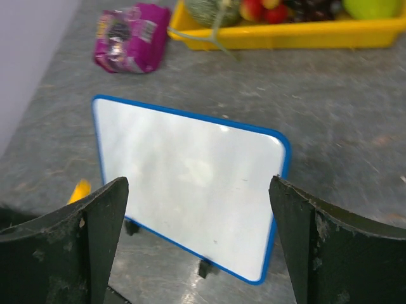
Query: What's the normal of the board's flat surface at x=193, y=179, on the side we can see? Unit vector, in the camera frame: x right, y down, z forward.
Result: [-0.53, 0.33, -0.78]
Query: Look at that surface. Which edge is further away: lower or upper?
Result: lower
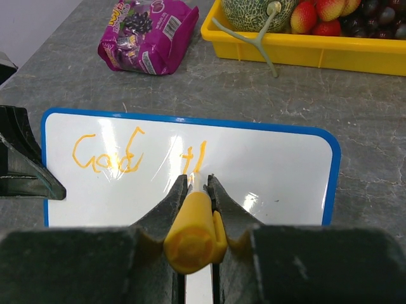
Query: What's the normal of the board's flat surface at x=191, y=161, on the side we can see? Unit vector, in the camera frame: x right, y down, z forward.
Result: [-0.31, 0.10, -0.94]
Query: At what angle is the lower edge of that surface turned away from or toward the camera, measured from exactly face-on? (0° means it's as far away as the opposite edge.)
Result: away by 9 degrees
